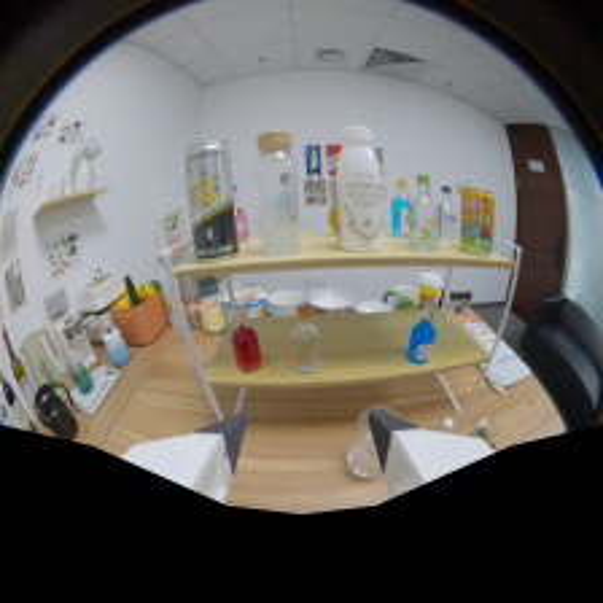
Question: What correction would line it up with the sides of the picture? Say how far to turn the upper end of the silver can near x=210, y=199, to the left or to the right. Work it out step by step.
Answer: Ends: upper x=208, y=142; lower x=216, y=257
Result: turn it right by 4 degrees

